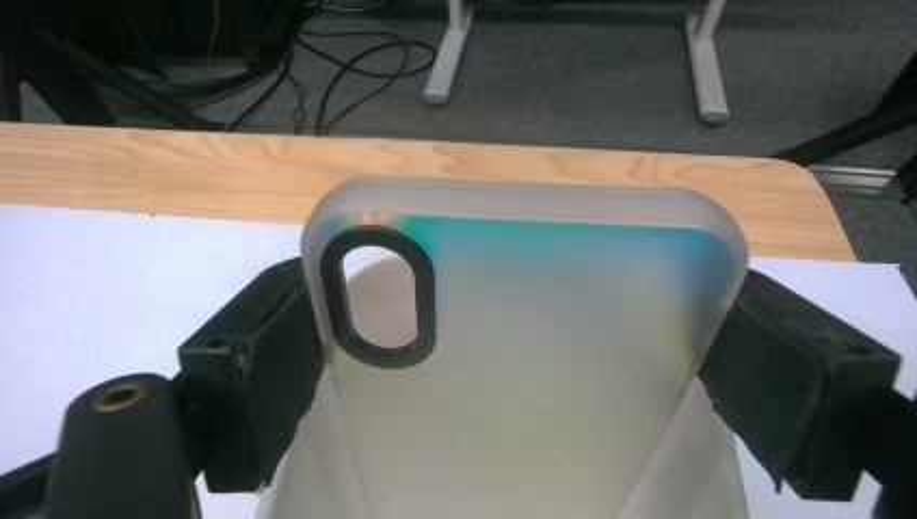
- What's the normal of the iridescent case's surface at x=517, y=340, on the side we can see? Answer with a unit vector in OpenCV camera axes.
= x=-0.04, y=0.51, z=-0.86
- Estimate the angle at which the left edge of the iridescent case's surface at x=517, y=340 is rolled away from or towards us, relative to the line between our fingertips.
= Away from us by 2 degrees.
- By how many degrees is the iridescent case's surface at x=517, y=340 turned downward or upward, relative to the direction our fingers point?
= Downward by 13 degrees.
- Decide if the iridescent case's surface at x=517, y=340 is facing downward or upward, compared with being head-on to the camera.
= Downward.
